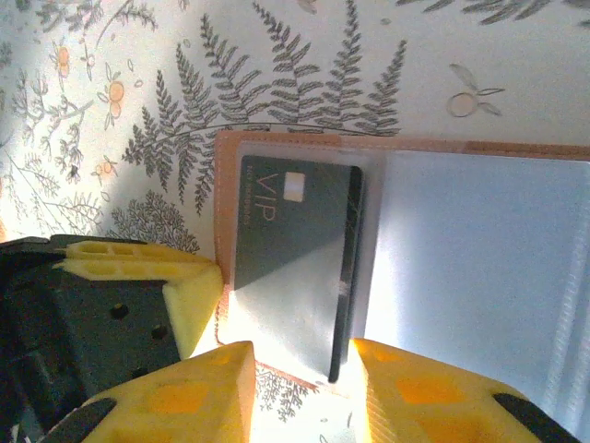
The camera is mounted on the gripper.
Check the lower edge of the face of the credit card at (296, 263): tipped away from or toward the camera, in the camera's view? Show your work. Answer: Normal (right, down, forward): [-0.51, 0.13, -0.85]
Result: away from the camera
